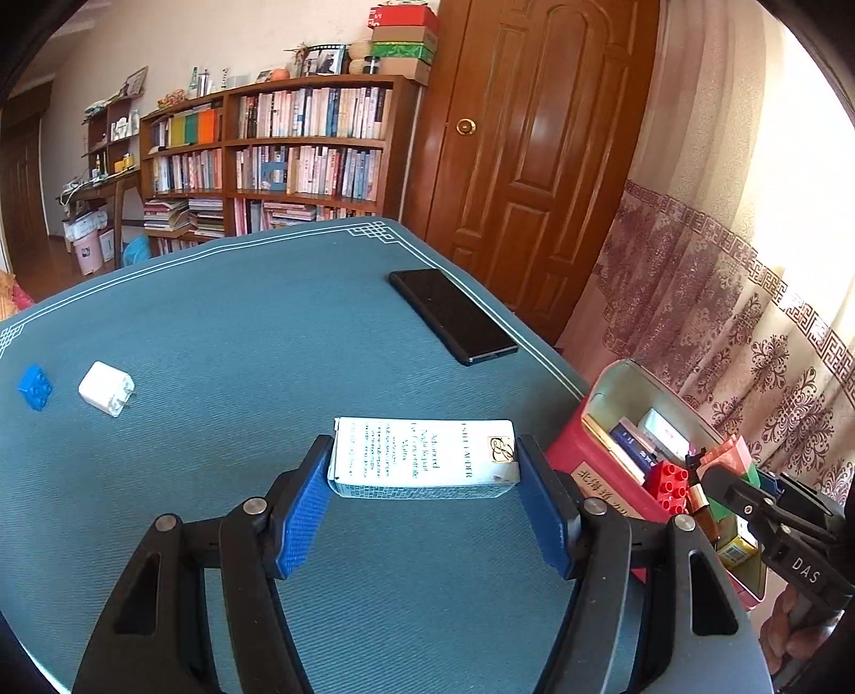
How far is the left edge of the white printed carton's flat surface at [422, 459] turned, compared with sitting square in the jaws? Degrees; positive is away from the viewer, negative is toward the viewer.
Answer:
-6
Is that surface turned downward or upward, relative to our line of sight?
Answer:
Upward.
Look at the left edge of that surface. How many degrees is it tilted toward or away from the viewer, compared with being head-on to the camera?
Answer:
Toward the viewer by 8°.
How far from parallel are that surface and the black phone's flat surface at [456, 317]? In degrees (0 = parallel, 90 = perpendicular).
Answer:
14°.
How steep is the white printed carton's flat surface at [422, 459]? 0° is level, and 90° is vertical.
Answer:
13°.
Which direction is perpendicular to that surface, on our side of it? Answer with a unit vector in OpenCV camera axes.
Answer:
(0.14, -0.59, -0.80)
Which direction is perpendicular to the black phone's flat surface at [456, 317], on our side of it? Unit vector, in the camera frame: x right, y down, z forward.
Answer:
(0.21, -0.75, -0.63)
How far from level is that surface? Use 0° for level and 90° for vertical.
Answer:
1°.
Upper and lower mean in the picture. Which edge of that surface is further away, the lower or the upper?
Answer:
The upper edge.
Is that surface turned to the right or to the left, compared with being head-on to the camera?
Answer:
To the right.
